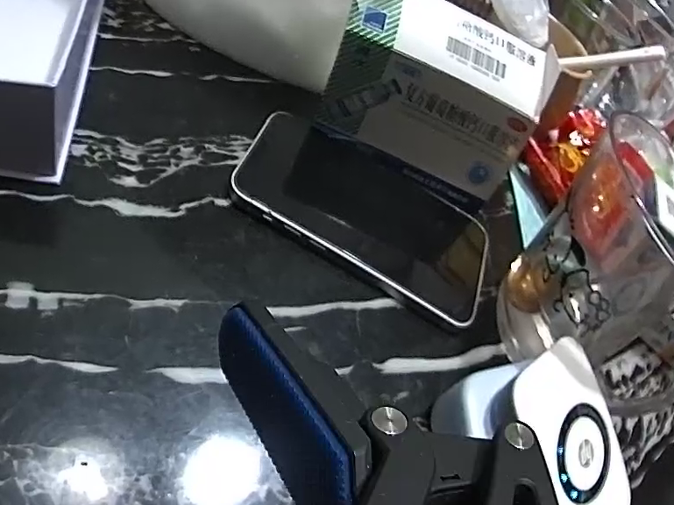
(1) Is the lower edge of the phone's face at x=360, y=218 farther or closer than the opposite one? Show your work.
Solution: Normal (right, down, forward): x=0.40, y=-0.53, z=-0.75
Result: Closer.
